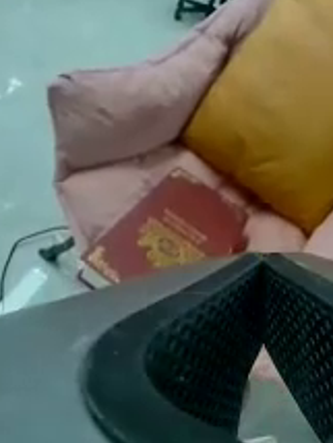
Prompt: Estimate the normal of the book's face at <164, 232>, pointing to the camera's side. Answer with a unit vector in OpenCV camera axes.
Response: x=0.29, y=-0.52, z=-0.80

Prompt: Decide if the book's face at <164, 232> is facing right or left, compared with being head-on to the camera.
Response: right

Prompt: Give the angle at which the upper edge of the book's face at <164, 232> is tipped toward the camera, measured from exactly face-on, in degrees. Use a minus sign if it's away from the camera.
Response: -31

